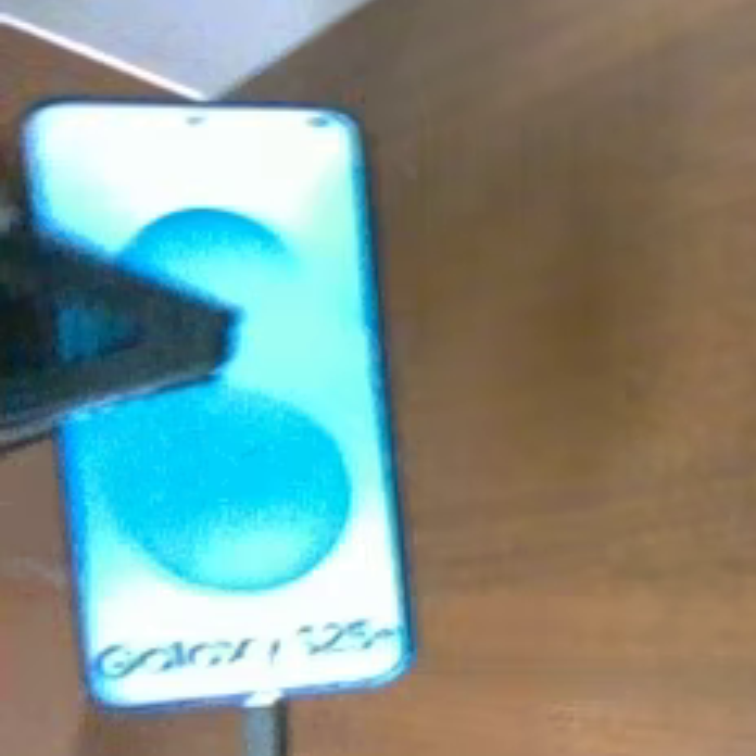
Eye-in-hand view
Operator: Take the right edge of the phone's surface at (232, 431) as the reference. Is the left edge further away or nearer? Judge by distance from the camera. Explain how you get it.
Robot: Normal (right, down, forward): (-0.23, -0.10, -0.97)
Result: further away
